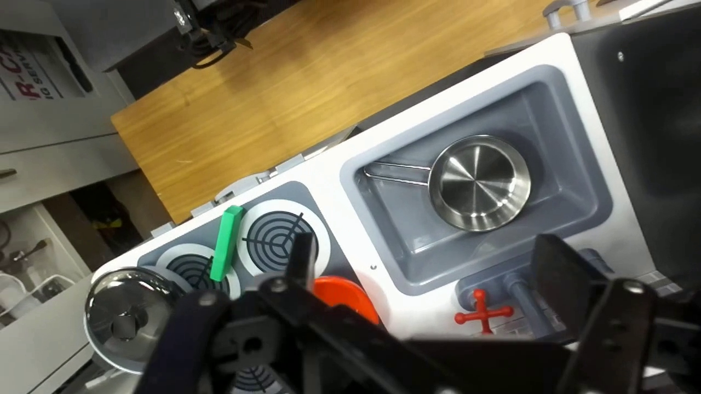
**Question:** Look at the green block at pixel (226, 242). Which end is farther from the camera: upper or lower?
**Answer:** lower

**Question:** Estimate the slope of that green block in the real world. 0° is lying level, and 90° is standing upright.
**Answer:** 3°

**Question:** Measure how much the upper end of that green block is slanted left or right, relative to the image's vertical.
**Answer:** right by 13°

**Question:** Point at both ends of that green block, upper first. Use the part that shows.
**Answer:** (234, 205) and (217, 281)

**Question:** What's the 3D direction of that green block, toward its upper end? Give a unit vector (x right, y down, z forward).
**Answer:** [0.28, -0.93, -0.25]

